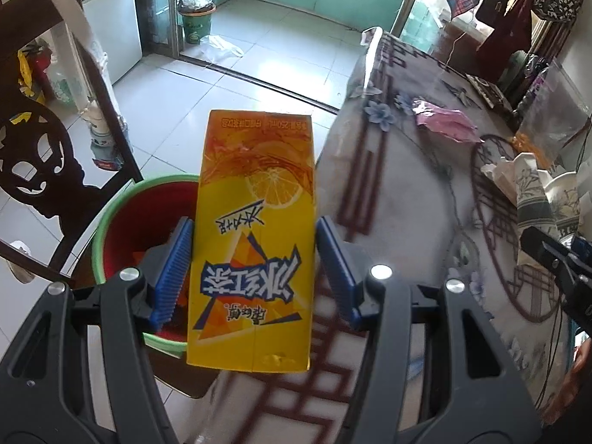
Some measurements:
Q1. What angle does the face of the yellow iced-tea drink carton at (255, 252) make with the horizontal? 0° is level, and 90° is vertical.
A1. 14 deg

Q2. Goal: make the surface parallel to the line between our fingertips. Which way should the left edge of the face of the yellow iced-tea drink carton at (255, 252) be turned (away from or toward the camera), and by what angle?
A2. 0 deg

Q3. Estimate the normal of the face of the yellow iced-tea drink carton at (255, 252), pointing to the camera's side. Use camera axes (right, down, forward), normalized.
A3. x=0.15, y=-0.17, z=-0.97

